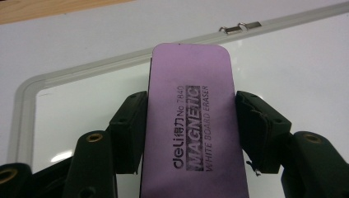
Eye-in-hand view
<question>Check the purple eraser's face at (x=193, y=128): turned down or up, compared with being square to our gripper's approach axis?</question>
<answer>up</answer>
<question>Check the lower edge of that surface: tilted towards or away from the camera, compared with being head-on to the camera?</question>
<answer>towards the camera</answer>
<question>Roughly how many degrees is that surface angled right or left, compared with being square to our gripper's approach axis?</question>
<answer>right by 3 degrees</answer>
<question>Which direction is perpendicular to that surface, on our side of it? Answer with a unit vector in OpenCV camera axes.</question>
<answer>(0.04, -0.42, -0.91)</answer>
